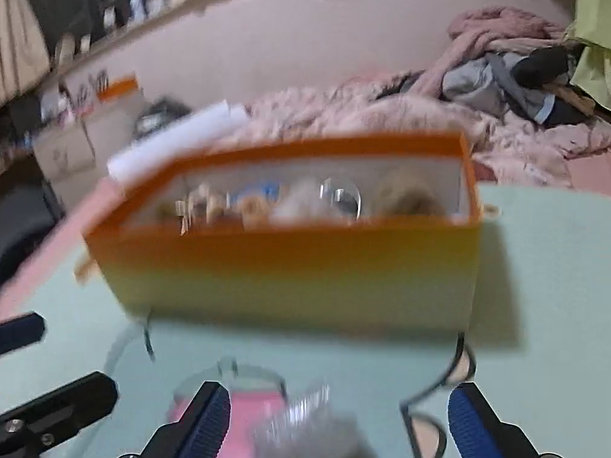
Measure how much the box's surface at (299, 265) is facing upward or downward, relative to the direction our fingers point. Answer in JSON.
{"direction": "down", "degrees": 31}
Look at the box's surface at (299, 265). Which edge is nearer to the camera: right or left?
the right edge
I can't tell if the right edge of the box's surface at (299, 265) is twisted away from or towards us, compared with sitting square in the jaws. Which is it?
towards
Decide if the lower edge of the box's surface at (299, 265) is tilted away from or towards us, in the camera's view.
away
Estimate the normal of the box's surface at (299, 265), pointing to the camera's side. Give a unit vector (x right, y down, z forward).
x=-0.26, y=0.58, z=-0.77
